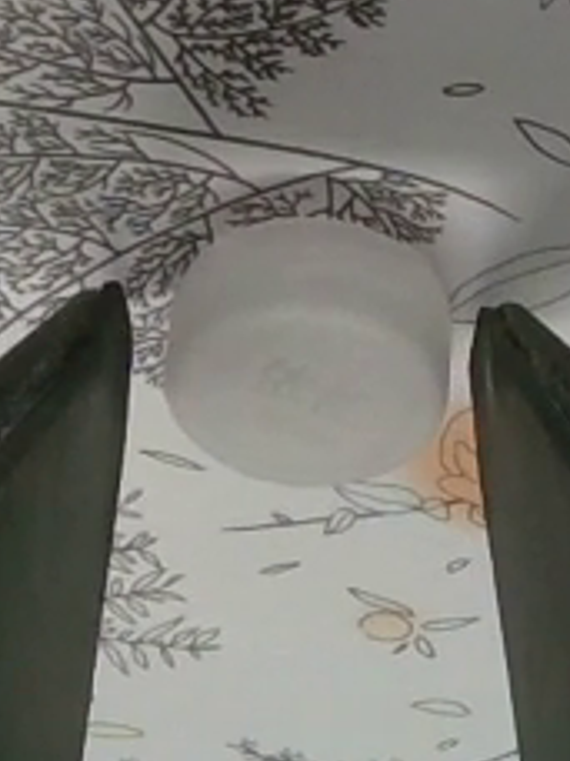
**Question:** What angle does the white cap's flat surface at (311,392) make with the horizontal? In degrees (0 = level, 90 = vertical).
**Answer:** 4°

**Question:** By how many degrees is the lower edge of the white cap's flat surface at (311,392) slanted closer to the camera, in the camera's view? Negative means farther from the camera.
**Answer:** -44

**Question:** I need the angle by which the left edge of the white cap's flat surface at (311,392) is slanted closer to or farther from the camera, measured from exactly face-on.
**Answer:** 6° farther from the camera

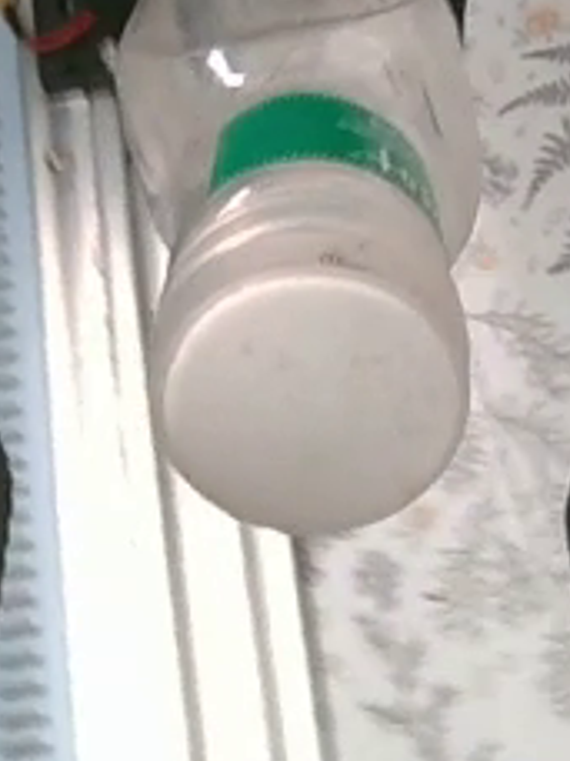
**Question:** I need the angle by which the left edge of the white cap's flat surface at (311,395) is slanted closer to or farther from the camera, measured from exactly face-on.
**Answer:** 1° closer to the camera

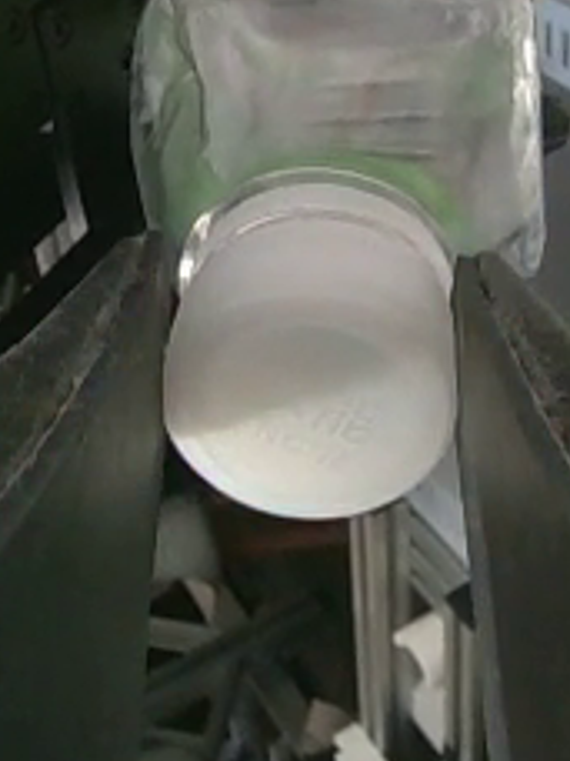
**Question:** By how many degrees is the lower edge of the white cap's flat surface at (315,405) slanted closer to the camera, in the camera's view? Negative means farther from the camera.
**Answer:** -36

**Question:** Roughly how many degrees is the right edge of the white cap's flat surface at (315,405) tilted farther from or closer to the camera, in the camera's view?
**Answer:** 8° closer to the camera

